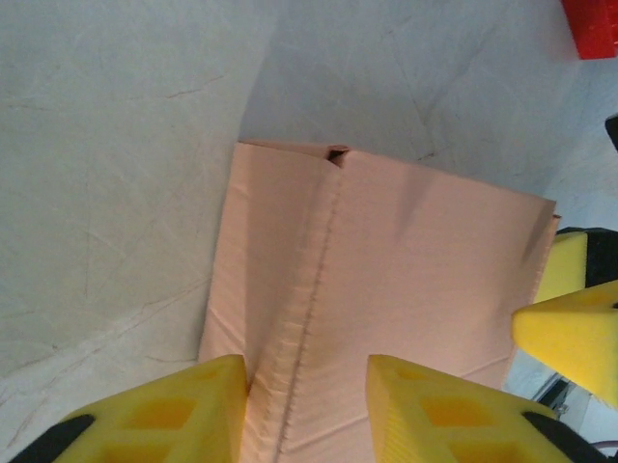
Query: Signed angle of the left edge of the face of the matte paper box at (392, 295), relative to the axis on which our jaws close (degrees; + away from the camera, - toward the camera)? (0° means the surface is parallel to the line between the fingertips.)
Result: -38
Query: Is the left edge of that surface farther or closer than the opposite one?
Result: Closer
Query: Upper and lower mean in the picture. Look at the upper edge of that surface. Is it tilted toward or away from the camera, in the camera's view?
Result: Toward the camera
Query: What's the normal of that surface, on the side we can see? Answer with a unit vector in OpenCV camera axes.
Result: (0.62, 0.24, -0.74)
